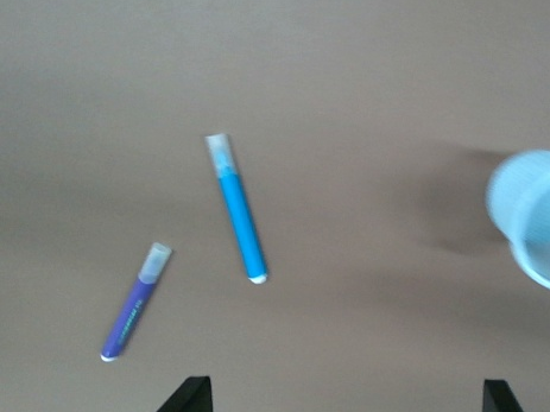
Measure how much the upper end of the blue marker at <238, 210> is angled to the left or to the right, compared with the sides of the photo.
17 degrees left

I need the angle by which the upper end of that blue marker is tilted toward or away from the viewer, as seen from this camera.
7 degrees toward

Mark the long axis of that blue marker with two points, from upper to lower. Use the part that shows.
<215, 135> and <260, 283>

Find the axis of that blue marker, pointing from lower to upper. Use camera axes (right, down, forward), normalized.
[-0.26, -0.96, -0.14]

